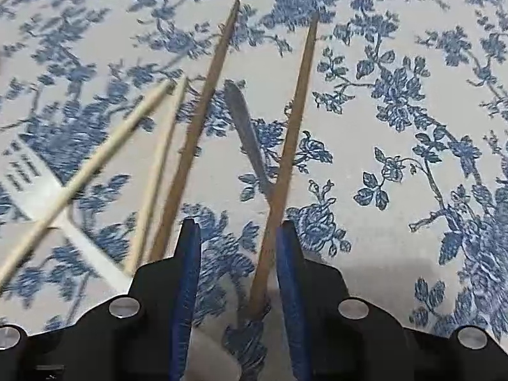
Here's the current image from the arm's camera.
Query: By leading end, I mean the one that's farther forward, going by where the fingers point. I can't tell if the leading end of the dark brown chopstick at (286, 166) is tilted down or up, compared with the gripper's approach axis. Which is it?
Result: Up
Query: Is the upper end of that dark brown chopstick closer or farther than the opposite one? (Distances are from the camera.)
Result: Farther
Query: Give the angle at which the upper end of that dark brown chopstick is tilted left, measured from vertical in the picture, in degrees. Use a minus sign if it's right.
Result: -12
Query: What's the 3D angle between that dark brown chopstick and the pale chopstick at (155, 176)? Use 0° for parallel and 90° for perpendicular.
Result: 8 degrees
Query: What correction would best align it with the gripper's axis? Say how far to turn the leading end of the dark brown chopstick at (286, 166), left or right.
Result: Turn it left by 17 degrees
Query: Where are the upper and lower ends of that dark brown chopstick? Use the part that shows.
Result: (315, 13) and (251, 317)
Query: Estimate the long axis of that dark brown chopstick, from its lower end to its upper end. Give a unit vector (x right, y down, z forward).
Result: [0.22, -0.84, 0.51]
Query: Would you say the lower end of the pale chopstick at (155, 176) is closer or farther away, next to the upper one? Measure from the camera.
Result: Closer
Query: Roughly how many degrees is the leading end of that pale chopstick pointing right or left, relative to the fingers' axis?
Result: Right by 8 degrees
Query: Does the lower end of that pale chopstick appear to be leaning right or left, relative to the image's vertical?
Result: Left
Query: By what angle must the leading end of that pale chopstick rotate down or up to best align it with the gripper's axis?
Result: Turn it down by 37 degrees
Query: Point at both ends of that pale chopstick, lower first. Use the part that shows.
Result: (130, 276) and (183, 75)
